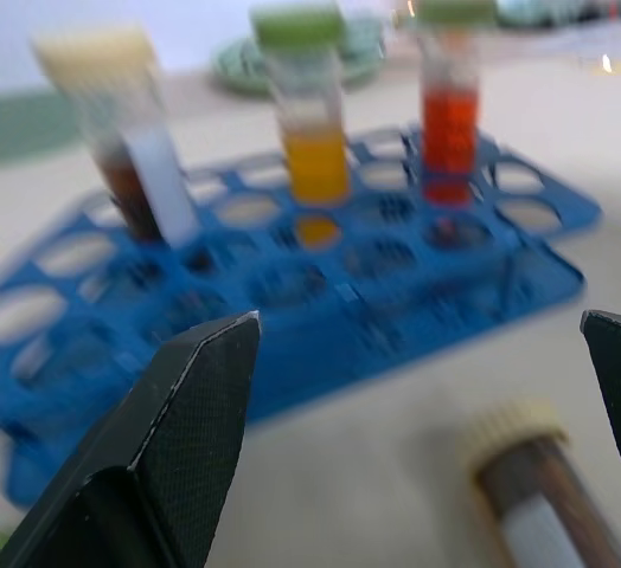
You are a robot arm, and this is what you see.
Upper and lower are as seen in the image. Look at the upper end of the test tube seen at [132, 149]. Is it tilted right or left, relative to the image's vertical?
Left
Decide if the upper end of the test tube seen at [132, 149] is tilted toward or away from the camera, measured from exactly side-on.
Toward
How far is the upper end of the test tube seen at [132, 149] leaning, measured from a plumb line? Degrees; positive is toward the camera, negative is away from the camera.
1
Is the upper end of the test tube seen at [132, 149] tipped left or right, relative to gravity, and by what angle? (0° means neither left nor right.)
Left by 1°
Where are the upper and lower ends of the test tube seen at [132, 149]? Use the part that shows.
[84, 31] and [173, 248]
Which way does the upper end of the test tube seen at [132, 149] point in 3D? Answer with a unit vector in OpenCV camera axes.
(-0.15, -0.78, -0.61)
